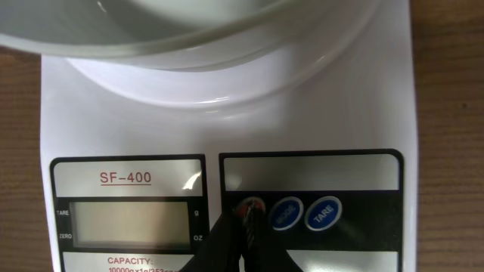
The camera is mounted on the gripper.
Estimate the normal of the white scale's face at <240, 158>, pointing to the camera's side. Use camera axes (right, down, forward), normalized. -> (-0.12, 0.06, -0.99)
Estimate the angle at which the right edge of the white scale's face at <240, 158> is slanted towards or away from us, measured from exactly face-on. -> towards us by 7 degrees
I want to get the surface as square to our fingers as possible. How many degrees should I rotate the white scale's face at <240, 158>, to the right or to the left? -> turn it to the right by 7 degrees
